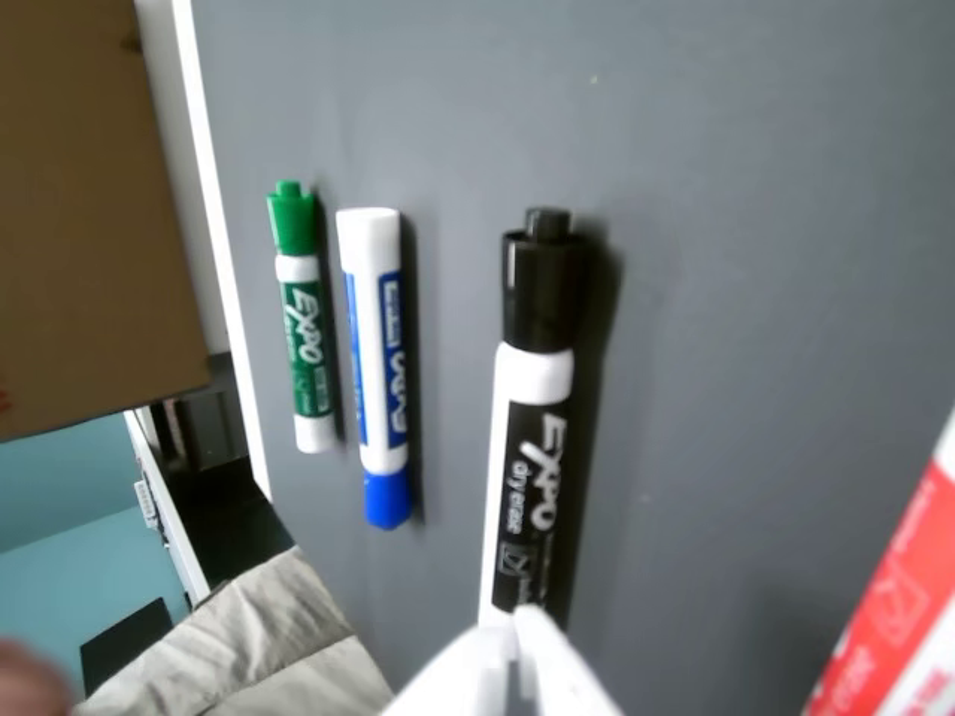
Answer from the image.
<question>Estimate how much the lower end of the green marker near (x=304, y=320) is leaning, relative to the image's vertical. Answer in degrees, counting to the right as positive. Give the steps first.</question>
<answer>Ends: lower (x=319, y=452); upper (x=288, y=181)
Result: 7</answer>
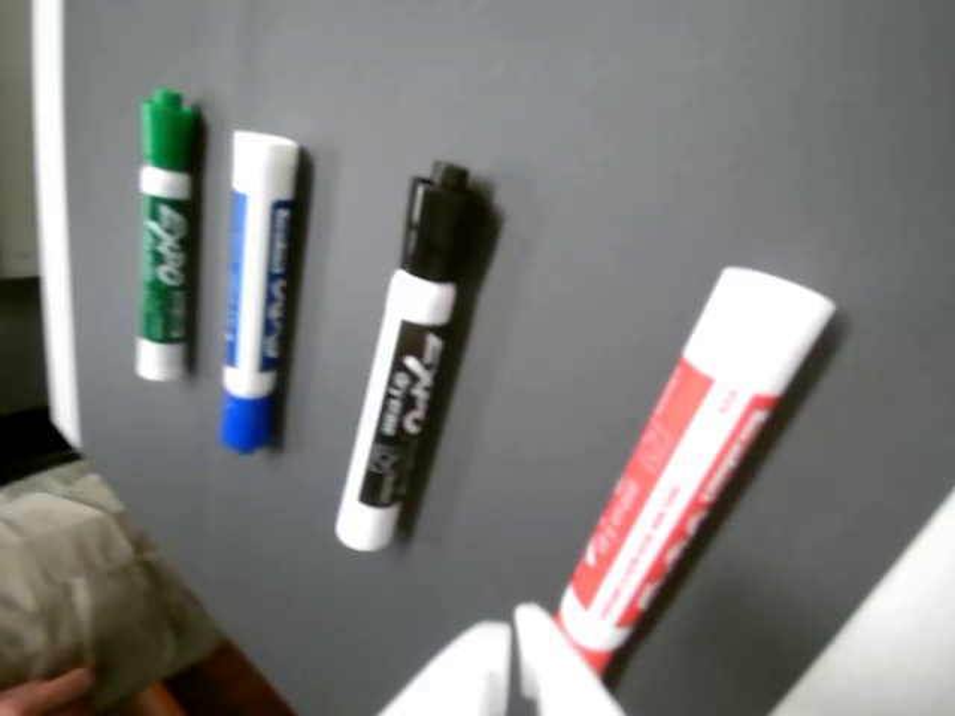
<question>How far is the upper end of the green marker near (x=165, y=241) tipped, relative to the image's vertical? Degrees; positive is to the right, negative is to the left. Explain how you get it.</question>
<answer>Ends: upper (x=169, y=90); lower (x=162, y=379)
Result: 1</answer>
